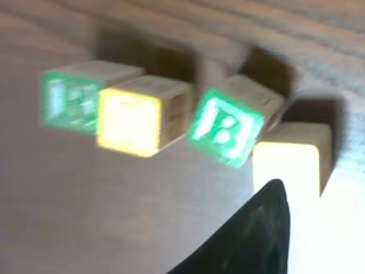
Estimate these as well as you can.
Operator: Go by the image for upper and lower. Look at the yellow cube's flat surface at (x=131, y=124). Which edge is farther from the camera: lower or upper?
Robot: The lower edge.
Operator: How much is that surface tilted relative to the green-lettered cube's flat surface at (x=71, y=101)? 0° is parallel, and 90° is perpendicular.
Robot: 5 degrees.
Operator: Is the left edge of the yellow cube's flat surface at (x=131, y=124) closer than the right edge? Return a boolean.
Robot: False
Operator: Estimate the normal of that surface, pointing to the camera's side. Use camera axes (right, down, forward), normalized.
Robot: [-0.53, 0.31, -0.79]
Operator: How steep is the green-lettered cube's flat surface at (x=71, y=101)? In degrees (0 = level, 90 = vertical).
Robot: 6 degrees.
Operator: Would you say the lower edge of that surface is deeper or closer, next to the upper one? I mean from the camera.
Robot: Deeper.
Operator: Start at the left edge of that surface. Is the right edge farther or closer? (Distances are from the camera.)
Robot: Closer.
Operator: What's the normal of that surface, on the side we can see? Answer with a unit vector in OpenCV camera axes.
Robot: [-0.48, 0.26, -0.84]
